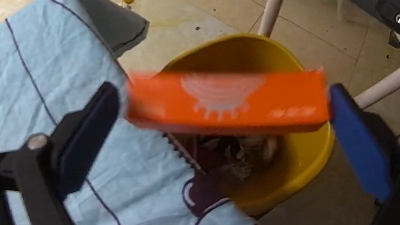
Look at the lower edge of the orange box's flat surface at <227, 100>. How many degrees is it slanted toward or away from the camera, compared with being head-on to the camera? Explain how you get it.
Normal (right, down, forward): [-0.04, -0.23, -0.97]
Result: 16° toward

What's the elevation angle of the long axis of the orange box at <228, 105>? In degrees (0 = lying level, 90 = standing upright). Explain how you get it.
Ends: left <126, 98>; right <331, 103>
Axis, right to left (right, down, forward): [-1.00, -0.05, 0.05]
Up: [-0.01, -0.29, -0.96]
Result: 2°

